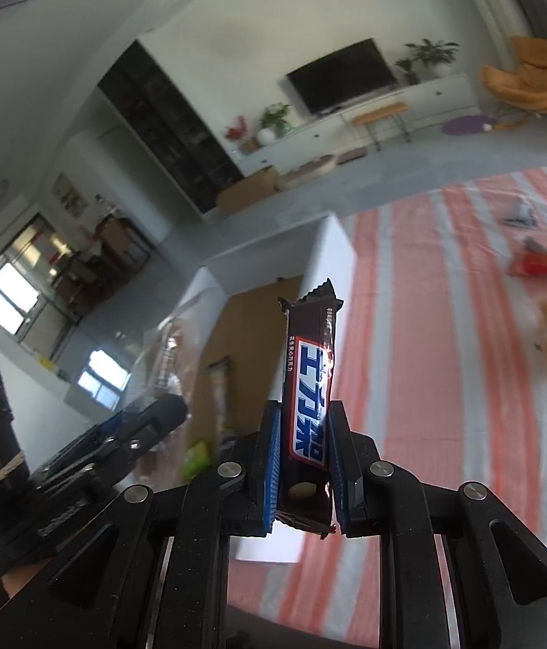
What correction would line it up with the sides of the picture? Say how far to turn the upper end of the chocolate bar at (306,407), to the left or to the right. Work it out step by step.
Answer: Ends: upper (311,279); lower (300,533)
Result: turn it left by 2°
